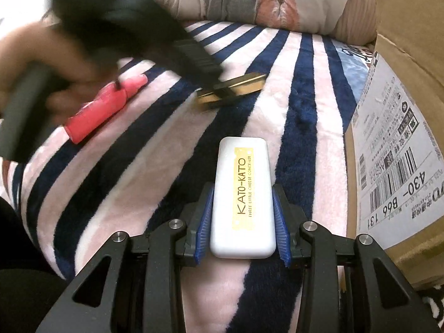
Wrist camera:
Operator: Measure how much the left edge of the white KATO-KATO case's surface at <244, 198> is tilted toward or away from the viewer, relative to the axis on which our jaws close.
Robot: Away by 1°
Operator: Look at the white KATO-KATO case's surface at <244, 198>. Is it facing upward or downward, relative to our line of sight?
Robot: Up
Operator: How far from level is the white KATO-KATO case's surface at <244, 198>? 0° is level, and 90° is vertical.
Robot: 4°
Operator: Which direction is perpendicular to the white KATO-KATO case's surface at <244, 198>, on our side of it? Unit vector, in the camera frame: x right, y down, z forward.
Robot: x=-0.08, y=-0.58, z=-0.81
